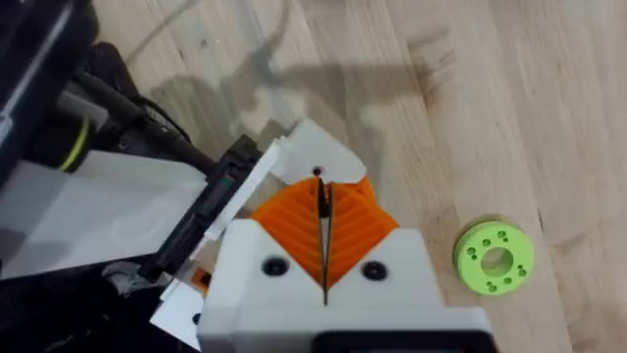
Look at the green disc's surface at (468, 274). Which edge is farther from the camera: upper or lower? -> Lower
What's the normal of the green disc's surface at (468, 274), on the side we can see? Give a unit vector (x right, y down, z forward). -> (0.01, 0.22, -0.97)
